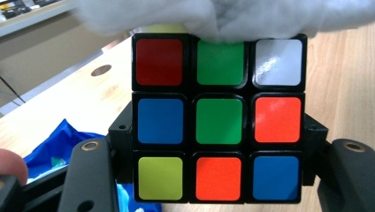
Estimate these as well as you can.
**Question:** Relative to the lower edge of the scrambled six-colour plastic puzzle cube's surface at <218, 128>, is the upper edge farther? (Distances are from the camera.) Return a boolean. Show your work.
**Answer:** Normal (right, down, forward): (-0.03, 0.09, -1.00)
Result: False

